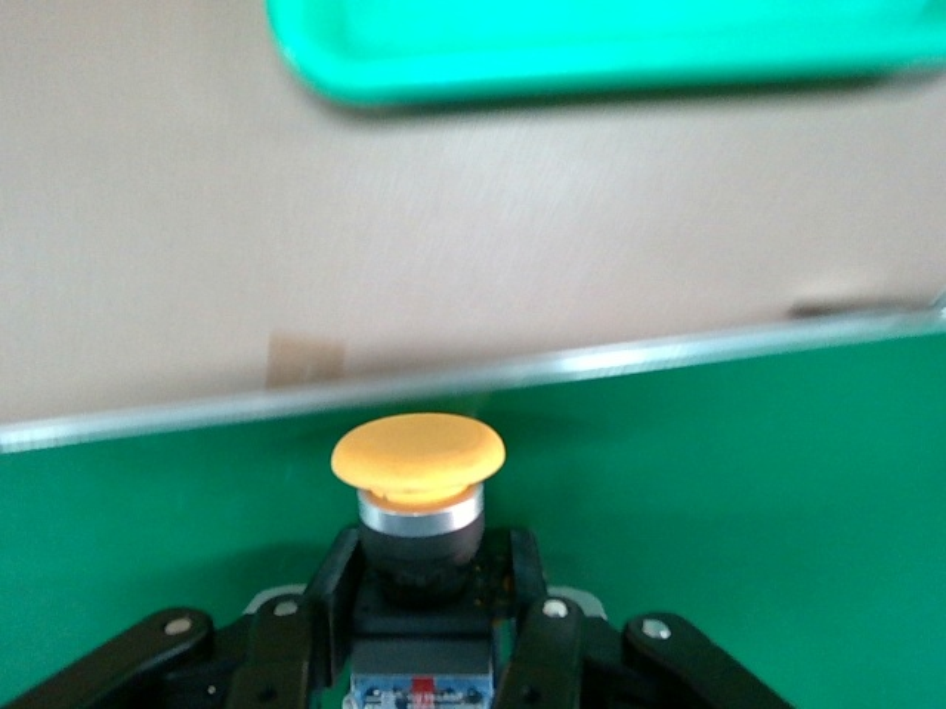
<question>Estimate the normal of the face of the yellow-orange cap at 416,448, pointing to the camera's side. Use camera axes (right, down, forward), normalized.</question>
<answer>x=-0.02, y=-0.93, z=-0.36</answer>
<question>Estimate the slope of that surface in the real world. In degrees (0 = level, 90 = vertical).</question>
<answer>77 degrees</answer>
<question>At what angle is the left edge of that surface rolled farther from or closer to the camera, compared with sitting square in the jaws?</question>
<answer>0 degrees</answer>
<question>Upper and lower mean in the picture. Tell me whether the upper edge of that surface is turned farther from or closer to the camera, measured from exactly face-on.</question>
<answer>farther</answer>
